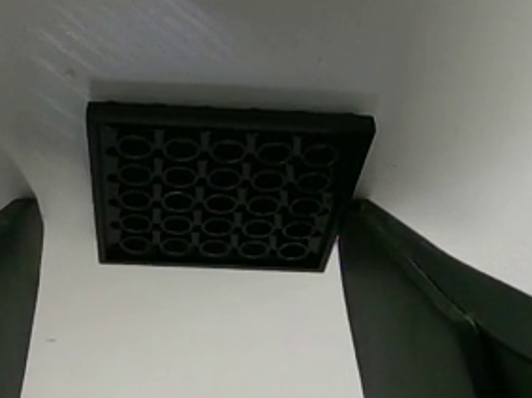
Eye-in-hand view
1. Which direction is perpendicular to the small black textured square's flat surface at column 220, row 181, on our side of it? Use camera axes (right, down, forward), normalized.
(0.04, 0.83, -0.56)
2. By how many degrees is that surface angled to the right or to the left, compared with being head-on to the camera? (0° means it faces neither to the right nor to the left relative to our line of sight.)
0°
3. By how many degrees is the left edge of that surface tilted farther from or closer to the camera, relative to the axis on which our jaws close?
Farther from the camera by 1°
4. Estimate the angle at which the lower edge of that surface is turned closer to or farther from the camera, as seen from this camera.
Farther from the camera by 55°
